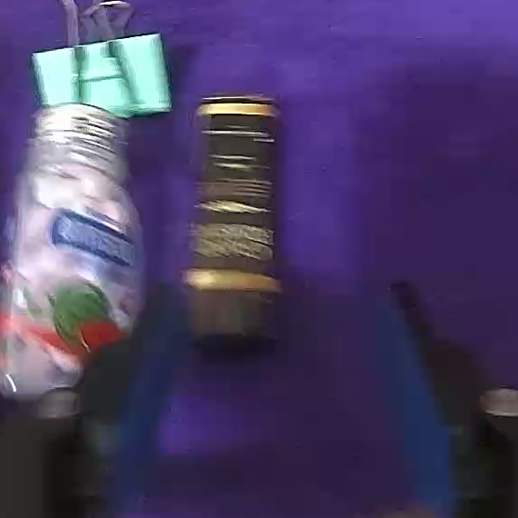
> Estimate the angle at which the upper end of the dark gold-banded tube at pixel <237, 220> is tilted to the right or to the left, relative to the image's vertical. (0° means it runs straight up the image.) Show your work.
Ends: upper <244, 96>; lower <231, 345>
Result: 3° to the right
